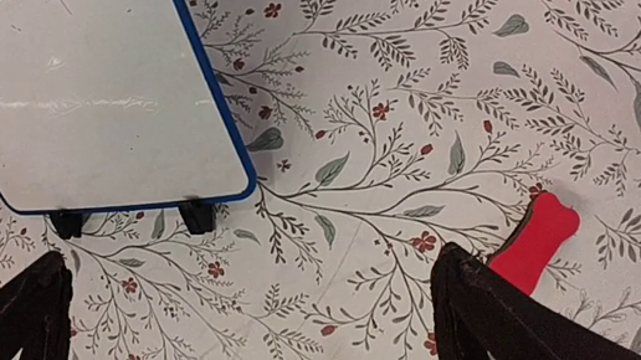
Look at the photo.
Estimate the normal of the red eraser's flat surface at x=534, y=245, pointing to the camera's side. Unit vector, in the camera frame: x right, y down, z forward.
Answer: x=-0.23, y=-0.15, z=-0.96
